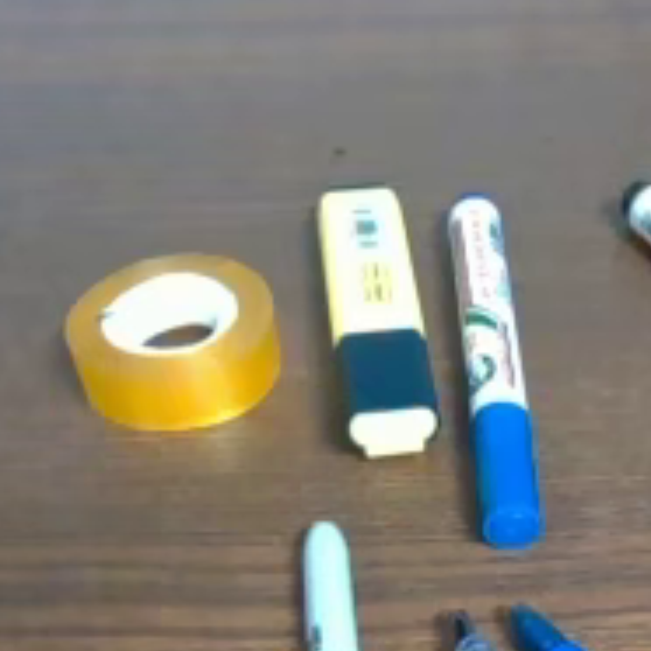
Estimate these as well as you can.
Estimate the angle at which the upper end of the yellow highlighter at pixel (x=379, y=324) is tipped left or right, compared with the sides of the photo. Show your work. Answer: Ends: upper (x=356, y=187); lower (x=400, y=455)
Result: Left by 9°.
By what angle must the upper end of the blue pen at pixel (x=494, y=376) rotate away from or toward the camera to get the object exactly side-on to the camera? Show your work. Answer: Ends: upper (x=471, y=196); lower (x=515, y=548)
Axis, lower to upper (right, down, forward): x=0.02, y=-0.63, z=0.78
Result: Turn it toward the camera by 50°.
